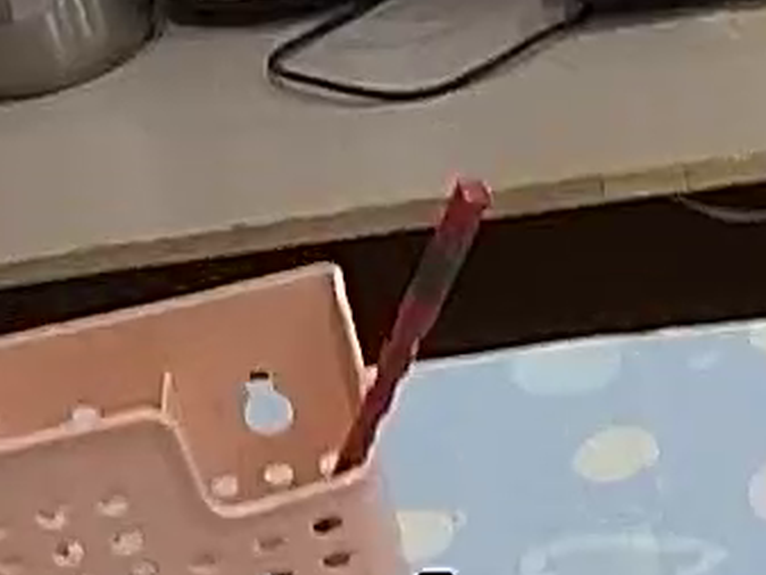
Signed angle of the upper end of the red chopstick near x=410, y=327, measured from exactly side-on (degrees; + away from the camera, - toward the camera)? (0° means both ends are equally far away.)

-46

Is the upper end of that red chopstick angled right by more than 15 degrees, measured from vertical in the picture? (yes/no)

yes

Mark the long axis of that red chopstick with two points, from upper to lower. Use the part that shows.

x=478, y=179 and x=342, y=474

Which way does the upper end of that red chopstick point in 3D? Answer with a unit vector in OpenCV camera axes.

[0.28, -0.66, -0.70]

